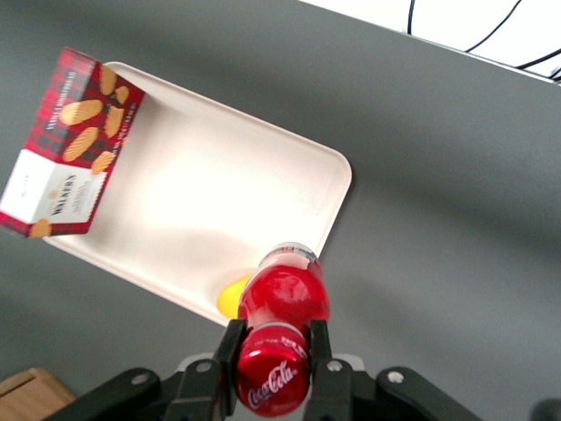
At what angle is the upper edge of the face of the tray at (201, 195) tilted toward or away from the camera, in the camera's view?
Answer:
4° away from the camera
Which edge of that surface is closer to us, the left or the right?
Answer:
The right edge
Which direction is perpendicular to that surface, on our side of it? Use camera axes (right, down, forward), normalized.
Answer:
(-0.13, -0.02, -0.99)
